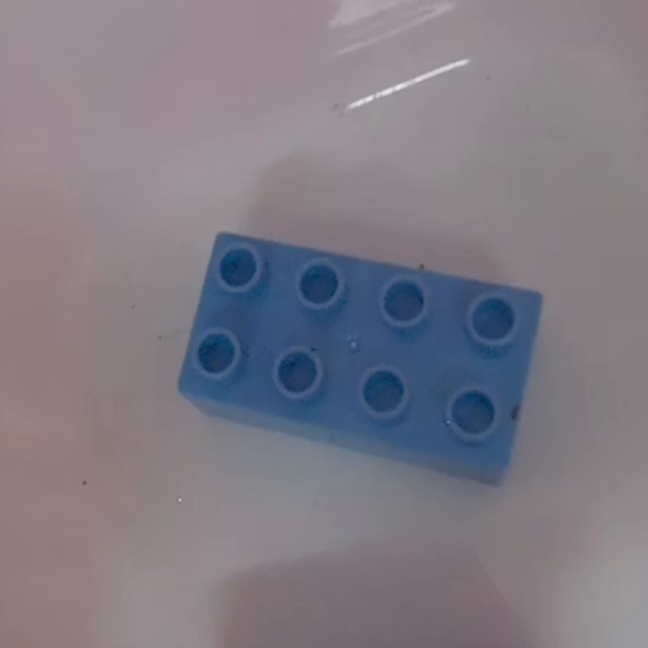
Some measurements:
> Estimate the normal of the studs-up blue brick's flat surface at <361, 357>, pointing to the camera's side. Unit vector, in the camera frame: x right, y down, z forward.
(-0.16, -0.18, -0.97)
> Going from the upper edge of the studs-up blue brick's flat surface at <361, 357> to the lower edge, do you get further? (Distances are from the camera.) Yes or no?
no
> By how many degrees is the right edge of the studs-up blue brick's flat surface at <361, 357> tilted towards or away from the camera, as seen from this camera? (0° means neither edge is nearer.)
7° towards
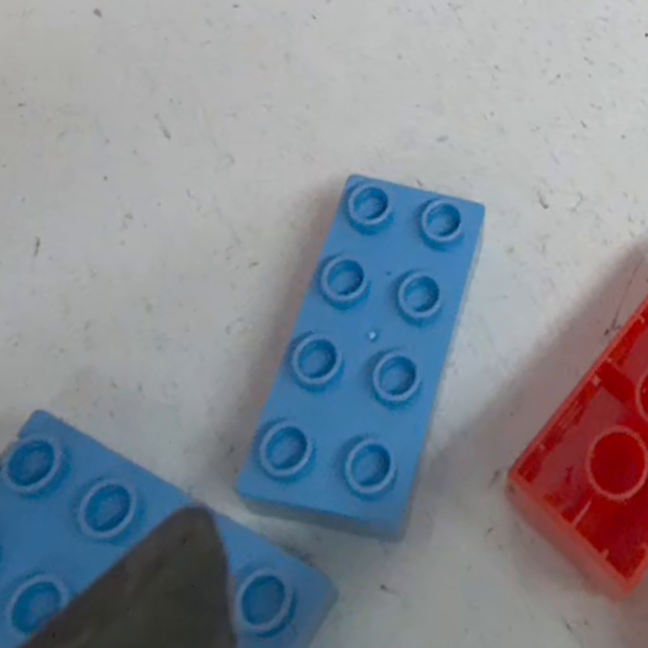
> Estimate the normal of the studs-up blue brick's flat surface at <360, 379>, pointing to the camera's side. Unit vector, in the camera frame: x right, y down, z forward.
(-0.12, -0.33, -0.94)
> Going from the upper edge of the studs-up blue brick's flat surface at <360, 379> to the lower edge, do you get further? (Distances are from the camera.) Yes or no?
no
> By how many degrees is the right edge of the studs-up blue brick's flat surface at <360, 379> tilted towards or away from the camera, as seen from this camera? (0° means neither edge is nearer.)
5° towards
